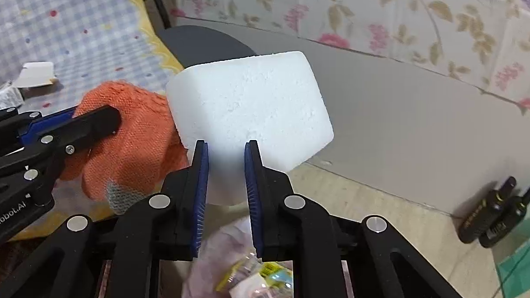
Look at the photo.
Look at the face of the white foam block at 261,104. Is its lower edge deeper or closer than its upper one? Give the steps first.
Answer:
Normal (right, down, forward): [0.60, -0.16, -0.78]
Result: closer
